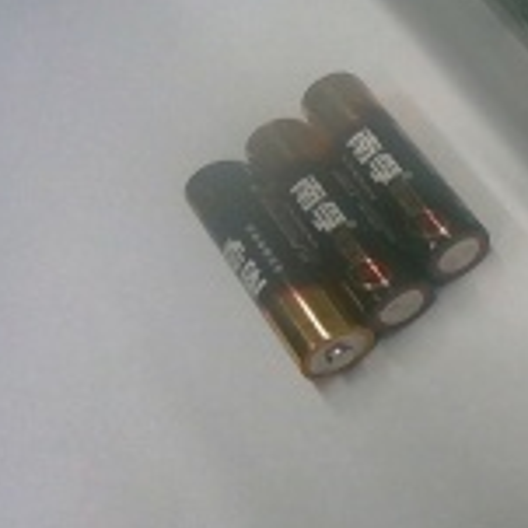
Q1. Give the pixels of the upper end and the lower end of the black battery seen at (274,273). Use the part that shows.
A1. (196,171) and (346,367)

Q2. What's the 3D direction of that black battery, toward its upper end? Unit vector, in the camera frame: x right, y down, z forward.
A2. [-0.44, -0.67, 0.59]

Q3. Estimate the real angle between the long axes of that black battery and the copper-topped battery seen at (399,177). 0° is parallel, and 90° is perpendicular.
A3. 2°

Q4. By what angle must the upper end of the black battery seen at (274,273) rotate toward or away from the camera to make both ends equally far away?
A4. turn it toward the camera by 36°

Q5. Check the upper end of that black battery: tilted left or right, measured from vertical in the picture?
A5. left

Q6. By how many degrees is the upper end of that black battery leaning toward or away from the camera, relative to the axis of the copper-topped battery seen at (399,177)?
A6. 0°

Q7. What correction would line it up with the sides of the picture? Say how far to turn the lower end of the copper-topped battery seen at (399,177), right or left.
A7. turn it left by 39°

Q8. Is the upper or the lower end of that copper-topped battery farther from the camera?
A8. the upper end

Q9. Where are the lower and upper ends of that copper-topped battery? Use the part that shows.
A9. (472,266) and (319,80)

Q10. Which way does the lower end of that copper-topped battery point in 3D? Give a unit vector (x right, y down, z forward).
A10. [0.42, 0.69, -0.59]

